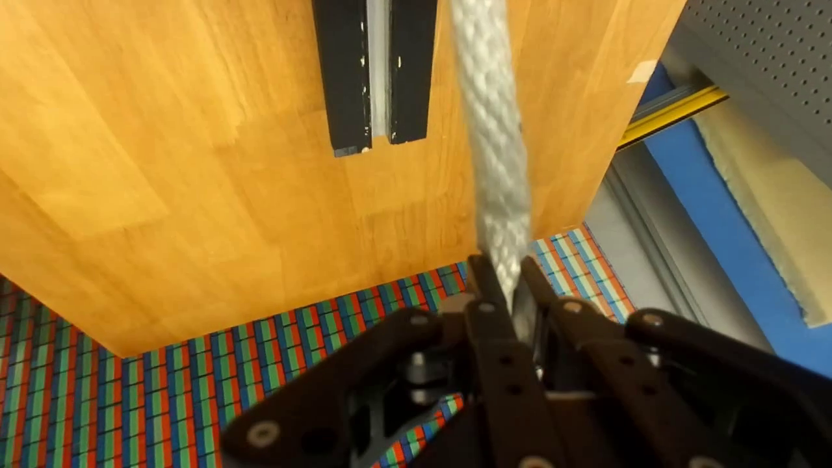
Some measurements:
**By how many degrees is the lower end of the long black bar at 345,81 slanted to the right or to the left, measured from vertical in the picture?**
Right by 3 degrees.

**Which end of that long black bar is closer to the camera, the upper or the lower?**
Upper.

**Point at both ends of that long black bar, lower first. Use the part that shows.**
349,155 and 340,0

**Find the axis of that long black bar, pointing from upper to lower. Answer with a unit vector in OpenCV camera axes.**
x=-0.07, y=0.59, z=0.80

